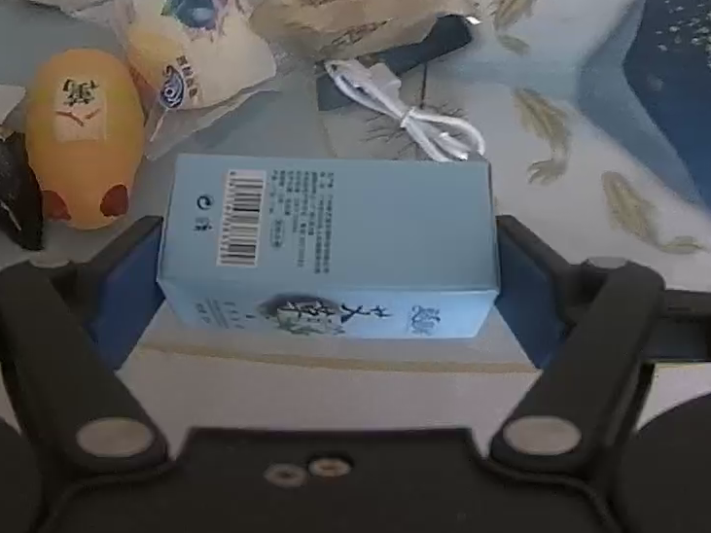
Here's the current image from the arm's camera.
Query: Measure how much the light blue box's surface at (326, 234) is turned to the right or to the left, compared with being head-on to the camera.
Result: Left by 3°
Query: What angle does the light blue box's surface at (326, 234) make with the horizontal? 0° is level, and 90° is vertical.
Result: 9°
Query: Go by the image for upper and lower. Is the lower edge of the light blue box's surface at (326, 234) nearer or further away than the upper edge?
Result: Nearer
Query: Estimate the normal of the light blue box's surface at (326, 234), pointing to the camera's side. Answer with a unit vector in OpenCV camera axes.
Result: (-0.01, -0.33, -0.94)
